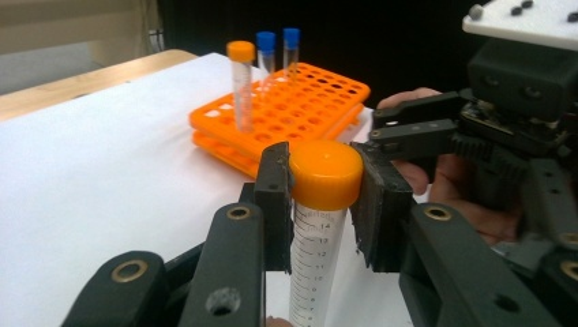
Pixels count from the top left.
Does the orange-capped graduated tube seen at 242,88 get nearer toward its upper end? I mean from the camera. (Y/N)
Y
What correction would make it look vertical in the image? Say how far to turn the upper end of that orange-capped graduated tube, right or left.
Turn it right by 3 degrees.
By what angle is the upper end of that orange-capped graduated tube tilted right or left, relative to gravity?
Left by 6 degrees.
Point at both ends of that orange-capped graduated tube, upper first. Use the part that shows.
240,41 and 244,131
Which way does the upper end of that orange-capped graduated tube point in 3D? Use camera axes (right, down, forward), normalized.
x=0.06, y=-0.76, z=-0.65
